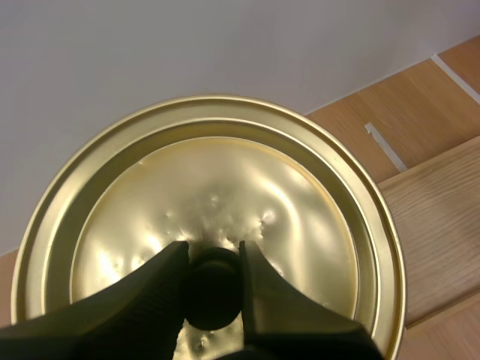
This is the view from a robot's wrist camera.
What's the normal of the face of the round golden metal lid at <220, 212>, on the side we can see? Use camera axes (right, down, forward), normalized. (0.02, -0.13, -0.99)
